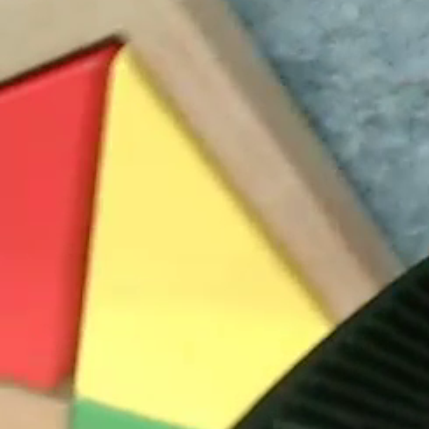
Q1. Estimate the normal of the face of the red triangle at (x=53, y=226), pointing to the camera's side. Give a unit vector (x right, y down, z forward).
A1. (-0.36, 0.60, -0.72)

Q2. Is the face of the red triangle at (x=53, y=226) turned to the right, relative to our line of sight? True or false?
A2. false

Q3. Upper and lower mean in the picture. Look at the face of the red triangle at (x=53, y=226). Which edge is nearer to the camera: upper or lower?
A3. upper

